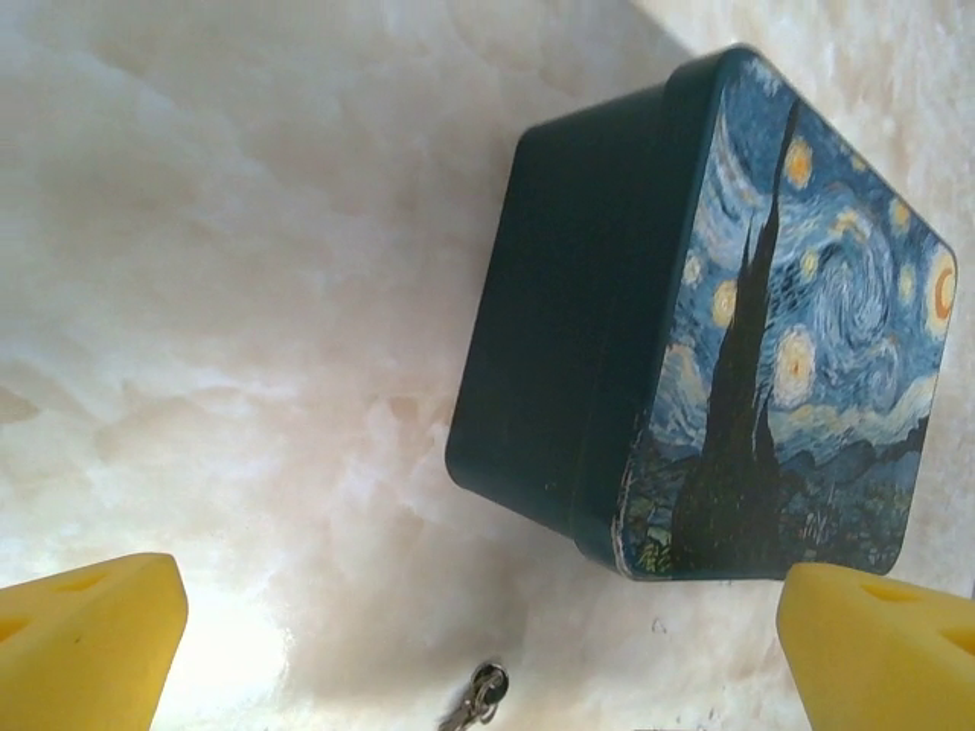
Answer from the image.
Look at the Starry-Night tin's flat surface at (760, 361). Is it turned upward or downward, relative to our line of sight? Down
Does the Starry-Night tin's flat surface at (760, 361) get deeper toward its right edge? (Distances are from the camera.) Yes
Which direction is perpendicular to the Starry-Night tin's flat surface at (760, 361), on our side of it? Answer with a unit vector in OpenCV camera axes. (0.59, 0.10, -0.80)
